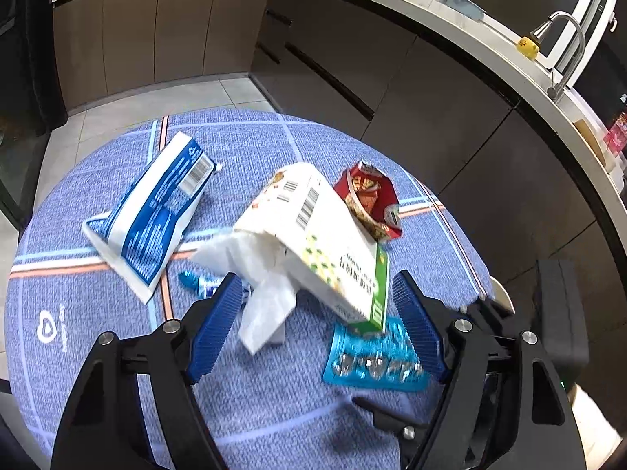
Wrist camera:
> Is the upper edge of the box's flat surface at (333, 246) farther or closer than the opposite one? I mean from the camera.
farther
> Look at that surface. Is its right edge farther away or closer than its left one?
farther away
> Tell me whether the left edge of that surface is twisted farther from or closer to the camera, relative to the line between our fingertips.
closer
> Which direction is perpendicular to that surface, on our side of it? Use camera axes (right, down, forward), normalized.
(0.74, -0.33, -0.59)
